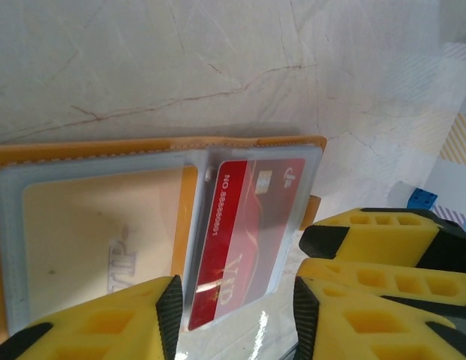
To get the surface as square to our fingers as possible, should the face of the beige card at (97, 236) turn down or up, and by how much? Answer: turn it 3° up
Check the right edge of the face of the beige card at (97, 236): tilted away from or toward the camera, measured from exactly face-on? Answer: away from the camera
